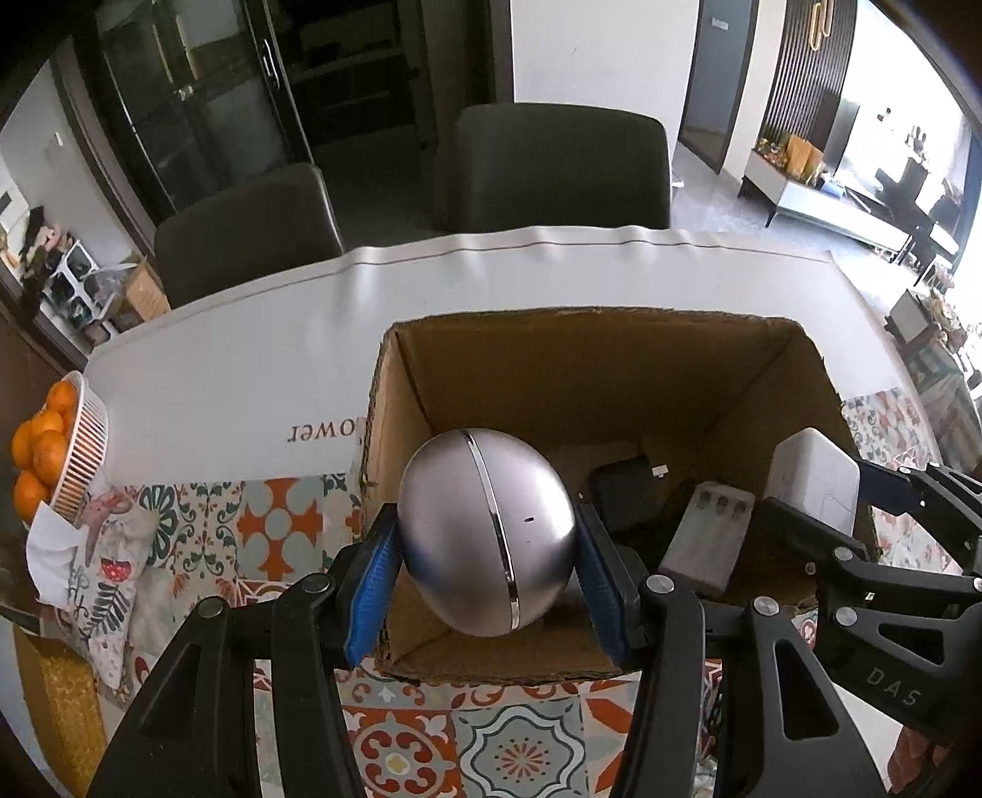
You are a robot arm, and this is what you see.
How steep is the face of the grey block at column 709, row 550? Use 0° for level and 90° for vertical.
33°.
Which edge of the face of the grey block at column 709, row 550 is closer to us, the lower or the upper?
Lower.
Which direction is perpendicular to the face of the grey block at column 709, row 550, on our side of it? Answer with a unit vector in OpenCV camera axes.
(-0.54, -0.58, -0.60)
